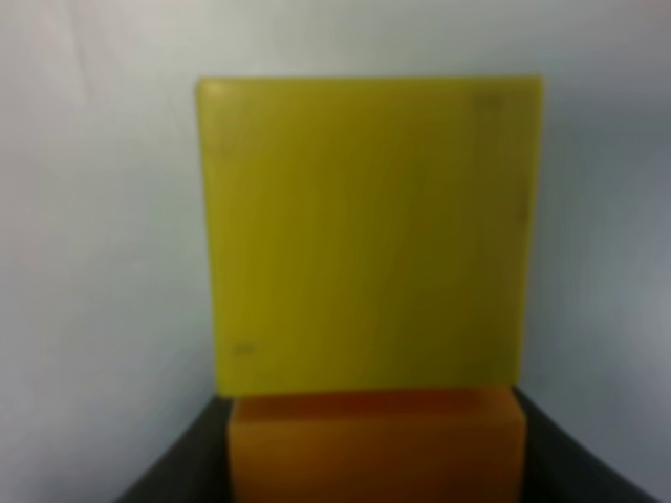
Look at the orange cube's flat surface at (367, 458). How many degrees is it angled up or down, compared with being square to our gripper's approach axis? Up by 4 deg
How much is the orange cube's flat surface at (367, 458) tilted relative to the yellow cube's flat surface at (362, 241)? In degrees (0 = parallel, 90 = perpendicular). 4 deg
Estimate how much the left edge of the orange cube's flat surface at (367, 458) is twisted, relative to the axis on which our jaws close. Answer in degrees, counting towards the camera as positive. 1
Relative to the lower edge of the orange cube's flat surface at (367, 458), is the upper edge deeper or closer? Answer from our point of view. Closer
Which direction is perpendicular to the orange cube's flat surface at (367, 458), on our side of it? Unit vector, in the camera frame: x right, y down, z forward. [0.04, 0.32, -0.95]
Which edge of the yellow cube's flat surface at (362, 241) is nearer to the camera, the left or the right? Left
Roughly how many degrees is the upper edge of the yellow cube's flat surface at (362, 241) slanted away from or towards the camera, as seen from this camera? Towards by 19 deg
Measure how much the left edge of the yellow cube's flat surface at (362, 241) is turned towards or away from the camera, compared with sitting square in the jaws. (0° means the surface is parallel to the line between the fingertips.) Towards by 4 deg
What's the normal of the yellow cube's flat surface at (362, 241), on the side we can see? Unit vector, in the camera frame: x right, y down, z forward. [0.10, 0.34, -0.94]
